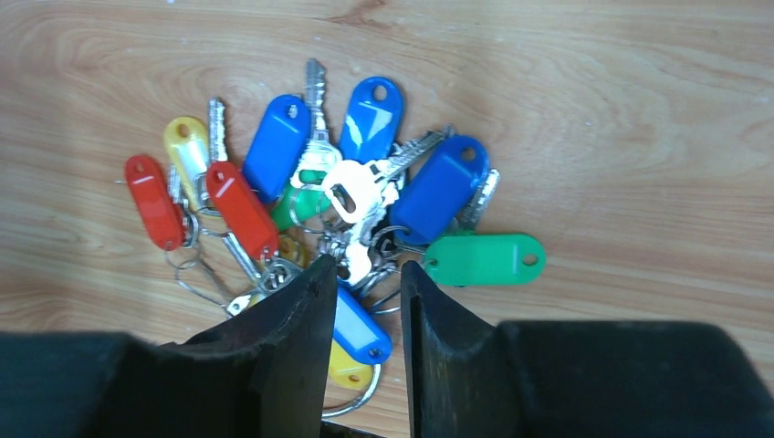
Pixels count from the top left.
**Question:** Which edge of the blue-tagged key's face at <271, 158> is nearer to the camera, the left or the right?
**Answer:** Right.

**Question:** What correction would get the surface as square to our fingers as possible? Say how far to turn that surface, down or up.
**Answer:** Turn it 36 degrees down.

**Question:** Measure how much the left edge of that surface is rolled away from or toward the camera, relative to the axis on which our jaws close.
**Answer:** 17 degrees away.

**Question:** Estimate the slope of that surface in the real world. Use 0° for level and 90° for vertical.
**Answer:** 6 degrees.

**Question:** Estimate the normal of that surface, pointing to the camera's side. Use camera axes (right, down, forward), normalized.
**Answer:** (-0.29, 0.24, -0.92)

